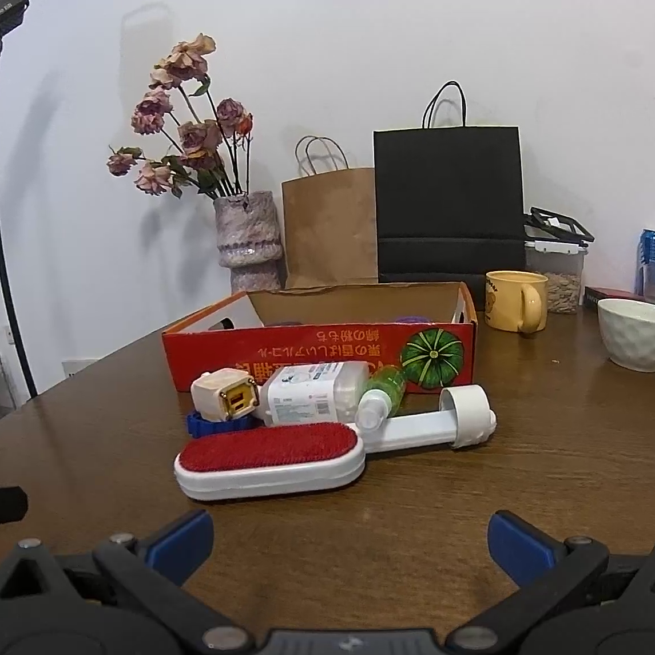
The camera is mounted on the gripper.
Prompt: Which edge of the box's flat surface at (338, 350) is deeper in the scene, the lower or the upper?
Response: the lower edge

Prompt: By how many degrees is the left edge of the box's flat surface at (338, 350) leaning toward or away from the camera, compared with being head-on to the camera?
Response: 14° away from the camera

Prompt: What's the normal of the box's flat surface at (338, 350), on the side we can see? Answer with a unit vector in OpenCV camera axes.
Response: (-0.25, 0.29, -0.92)

